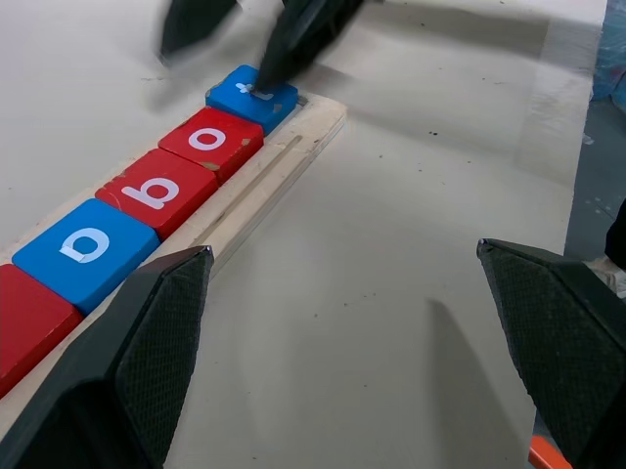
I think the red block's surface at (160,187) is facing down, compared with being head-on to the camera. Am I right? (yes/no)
no

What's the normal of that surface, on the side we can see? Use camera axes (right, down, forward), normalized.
x=0.06, y=-0.62, z=-0.78

